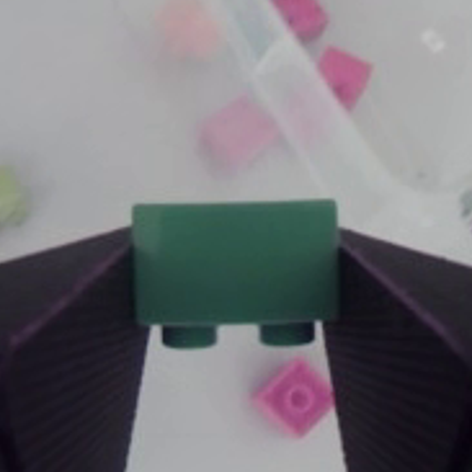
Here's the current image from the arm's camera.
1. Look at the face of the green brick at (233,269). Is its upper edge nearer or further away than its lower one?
Nearer
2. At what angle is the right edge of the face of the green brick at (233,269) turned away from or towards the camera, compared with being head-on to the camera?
1 deg towards
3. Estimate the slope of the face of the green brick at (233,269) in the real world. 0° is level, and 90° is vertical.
25 deg
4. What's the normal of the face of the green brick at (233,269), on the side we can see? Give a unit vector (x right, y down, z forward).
[-0.01, 0.08, -1.00]
